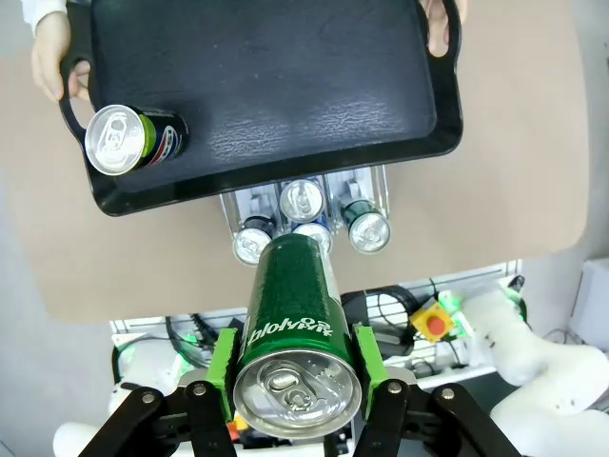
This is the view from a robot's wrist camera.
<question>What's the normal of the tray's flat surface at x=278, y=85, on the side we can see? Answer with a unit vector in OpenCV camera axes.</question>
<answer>[0.00, 0.29, -0.96]</answer>
